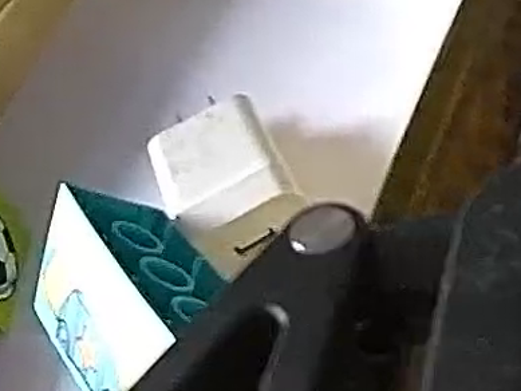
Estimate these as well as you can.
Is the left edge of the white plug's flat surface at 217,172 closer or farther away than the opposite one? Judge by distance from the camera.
farther away
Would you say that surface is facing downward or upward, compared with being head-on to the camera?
up
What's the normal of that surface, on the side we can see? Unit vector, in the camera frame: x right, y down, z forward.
(-0.41, -0.62, -0.67)
